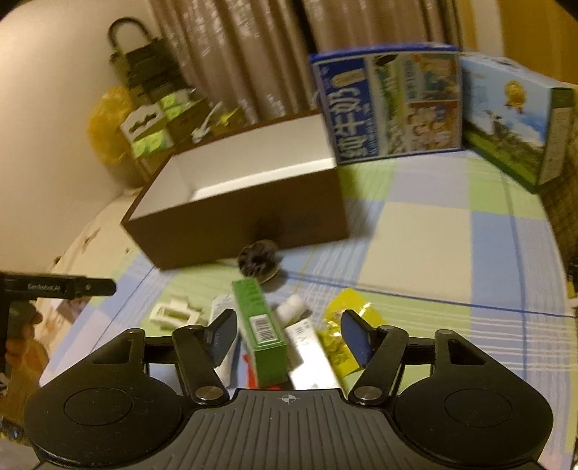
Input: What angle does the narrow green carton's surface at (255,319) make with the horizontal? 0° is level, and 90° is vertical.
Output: 24°
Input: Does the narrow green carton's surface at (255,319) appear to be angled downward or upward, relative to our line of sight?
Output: upward
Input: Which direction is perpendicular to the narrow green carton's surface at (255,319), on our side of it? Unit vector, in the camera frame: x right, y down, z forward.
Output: [-0.04, -0.92, -0.40]
